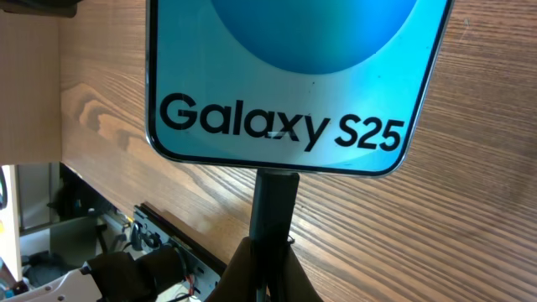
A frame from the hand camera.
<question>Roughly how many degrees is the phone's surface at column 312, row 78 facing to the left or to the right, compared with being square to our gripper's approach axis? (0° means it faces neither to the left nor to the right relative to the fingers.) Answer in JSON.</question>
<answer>{"direction": "right", "degrees": 3}</answer>
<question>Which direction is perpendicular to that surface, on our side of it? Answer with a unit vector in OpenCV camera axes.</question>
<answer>(0.06, 0.31, -0.95)</answer>
